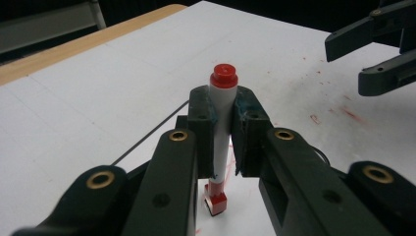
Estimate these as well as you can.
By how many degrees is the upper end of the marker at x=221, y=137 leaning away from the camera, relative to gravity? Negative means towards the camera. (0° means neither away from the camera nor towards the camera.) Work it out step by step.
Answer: Ends: upper x=225, y=64; lower x=216, y=216
Axis, lower to upper (right, down, forward): (0.02, -0.85, -0.53)
Up: (0.01, -0.71, -0.71)
Result: 13
